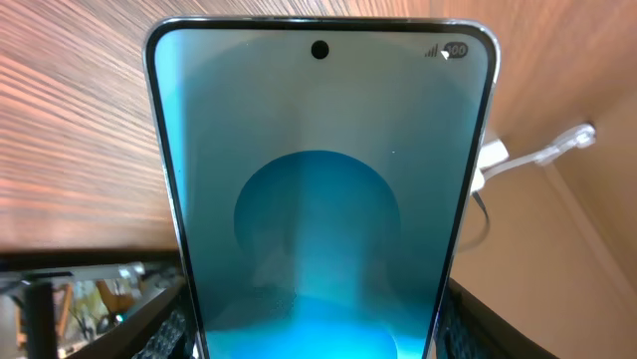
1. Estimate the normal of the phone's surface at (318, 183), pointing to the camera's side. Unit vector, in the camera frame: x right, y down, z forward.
x=0.00, y=0.38, z=-0.92
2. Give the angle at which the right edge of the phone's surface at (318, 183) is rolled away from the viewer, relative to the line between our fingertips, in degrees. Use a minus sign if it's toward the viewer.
0
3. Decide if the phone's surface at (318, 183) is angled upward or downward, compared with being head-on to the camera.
Down
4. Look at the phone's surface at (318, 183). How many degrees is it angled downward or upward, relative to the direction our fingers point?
4° up
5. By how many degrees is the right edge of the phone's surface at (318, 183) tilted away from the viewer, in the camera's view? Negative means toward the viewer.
0
